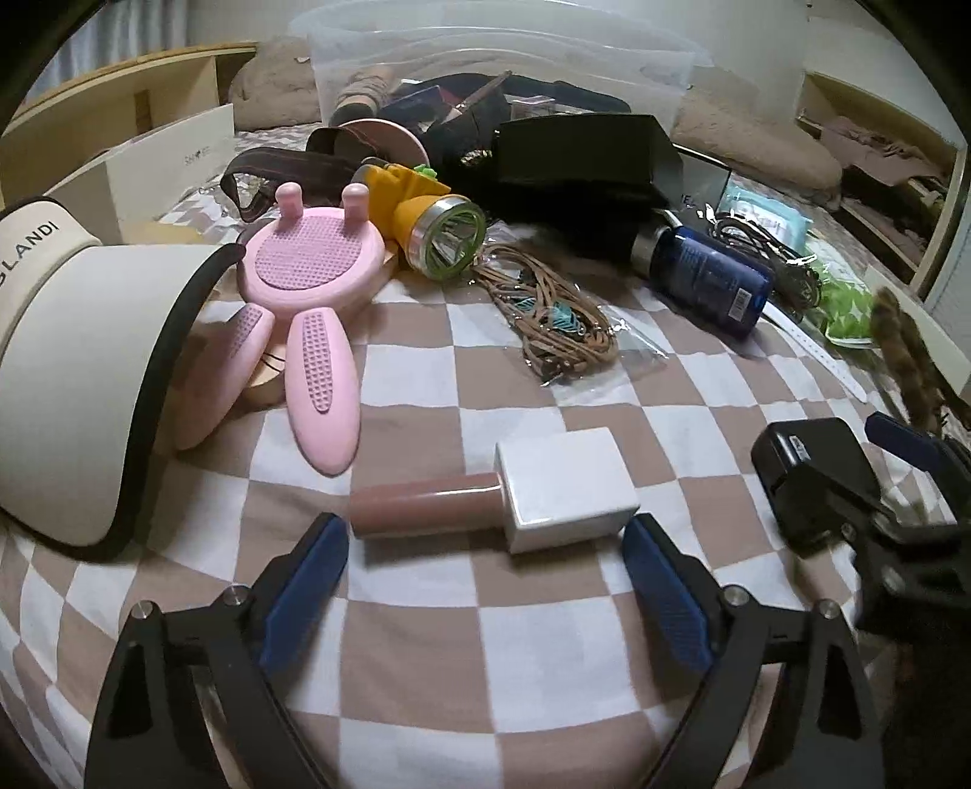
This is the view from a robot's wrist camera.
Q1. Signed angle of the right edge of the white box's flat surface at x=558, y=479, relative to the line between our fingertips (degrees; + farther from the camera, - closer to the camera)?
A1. 2

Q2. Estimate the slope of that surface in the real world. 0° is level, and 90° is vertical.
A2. 1 degree.

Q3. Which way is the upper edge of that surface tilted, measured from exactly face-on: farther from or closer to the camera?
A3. Farther from the camera.

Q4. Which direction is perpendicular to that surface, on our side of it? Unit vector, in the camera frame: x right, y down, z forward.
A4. [0.05, -0.66, -0.75]

